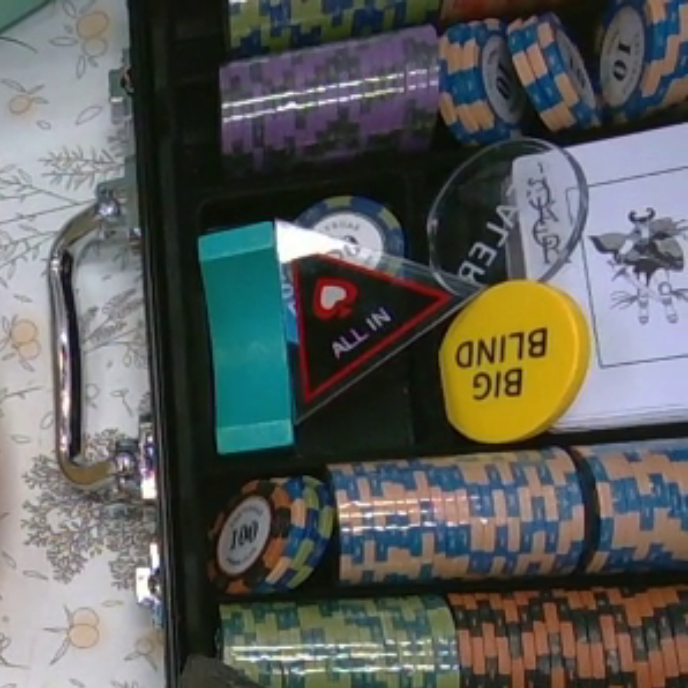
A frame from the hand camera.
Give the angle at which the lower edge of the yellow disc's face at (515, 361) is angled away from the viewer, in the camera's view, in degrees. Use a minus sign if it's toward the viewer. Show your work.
Normal (right, down, forward): x=-0.67, y=-0.14, z=-0.73
Result: -9
